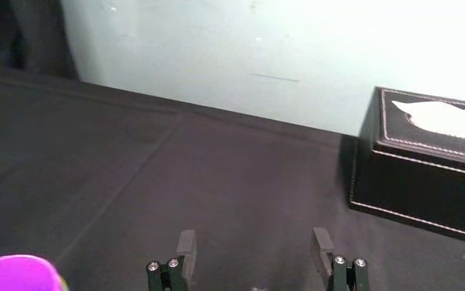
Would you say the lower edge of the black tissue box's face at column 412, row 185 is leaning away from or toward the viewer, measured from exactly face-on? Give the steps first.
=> Normal (right, down, forward): [-0.36, 0.58, -0.73]
Result: Away from the viewer
